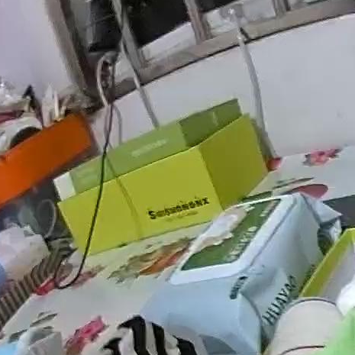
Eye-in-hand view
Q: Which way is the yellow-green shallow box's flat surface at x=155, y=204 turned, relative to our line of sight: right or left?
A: left
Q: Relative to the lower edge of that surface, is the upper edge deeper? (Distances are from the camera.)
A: nope
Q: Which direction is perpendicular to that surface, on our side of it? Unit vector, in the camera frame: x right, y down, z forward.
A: [-0.47, 0.39, -0.79]
